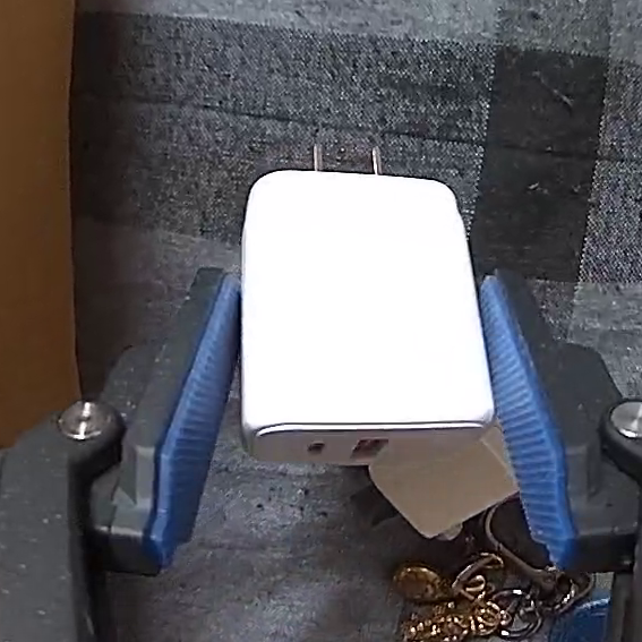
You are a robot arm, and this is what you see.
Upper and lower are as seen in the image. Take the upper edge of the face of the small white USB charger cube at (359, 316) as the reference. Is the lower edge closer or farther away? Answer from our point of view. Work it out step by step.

Normal (right, down, forward): (0.04, -0.35, -0.93)
Result: closer

